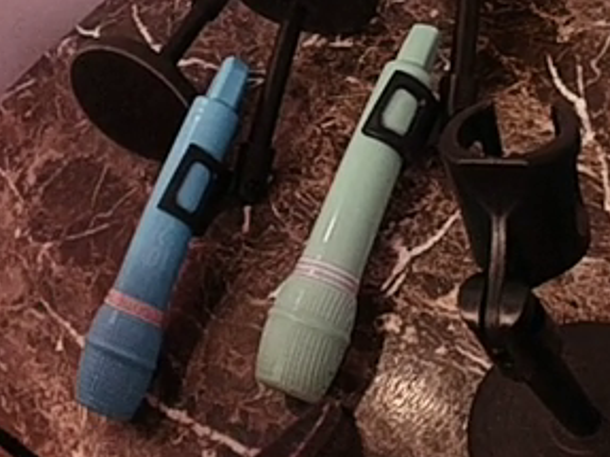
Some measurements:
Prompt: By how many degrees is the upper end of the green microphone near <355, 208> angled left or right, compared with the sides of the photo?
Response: Right by 23 degrees.

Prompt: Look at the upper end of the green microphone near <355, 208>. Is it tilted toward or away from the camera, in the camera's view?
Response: Away.

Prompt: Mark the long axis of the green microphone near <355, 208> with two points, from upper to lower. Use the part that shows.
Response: <435, 28> and <284, 392>

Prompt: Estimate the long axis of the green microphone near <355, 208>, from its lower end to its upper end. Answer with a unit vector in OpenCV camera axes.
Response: (0.40, -0.88, 0.26)

